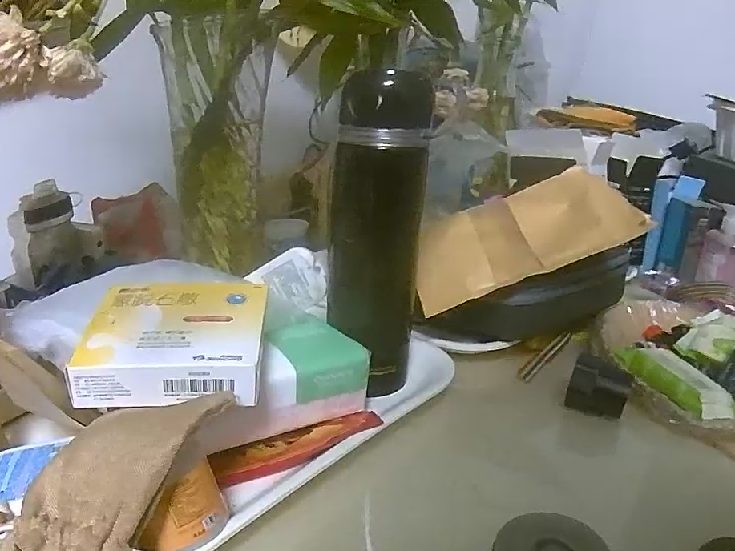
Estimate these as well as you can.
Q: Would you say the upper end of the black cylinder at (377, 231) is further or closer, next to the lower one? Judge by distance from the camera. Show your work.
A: Ends: upper (382, 69); lower (378, 396)
Axis, lower to upper (right, down, forward): (-0.02, -0.95, -0.31)
Result: closer
